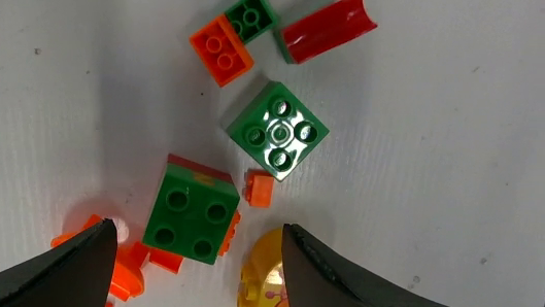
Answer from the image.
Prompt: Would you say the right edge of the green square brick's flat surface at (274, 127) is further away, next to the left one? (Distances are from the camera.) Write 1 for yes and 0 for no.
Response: 1

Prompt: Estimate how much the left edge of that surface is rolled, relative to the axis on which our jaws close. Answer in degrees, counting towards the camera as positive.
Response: 2

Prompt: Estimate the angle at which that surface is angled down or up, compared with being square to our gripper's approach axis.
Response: up by 37 deg

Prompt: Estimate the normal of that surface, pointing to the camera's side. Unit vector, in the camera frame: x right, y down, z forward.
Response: x=0.16, y=0.16, z=-0.97

